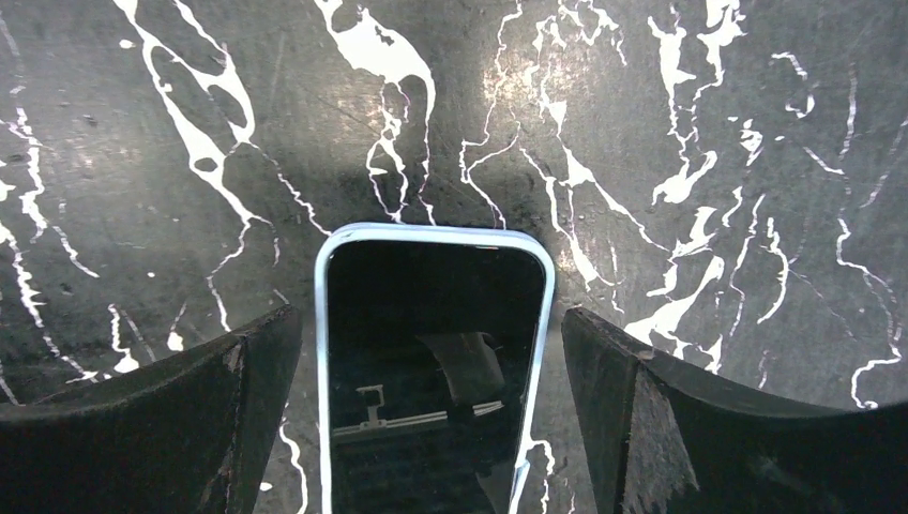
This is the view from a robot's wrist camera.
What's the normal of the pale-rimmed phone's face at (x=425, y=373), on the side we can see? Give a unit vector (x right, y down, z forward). [0.08, 0.35, -0.93]
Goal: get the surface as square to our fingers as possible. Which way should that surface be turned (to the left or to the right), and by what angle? turn it 4 deg left
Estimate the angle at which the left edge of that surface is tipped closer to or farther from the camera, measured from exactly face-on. 2 deg closer
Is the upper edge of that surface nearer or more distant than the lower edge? nearer
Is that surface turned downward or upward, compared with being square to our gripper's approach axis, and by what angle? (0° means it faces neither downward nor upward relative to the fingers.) 29 deg up
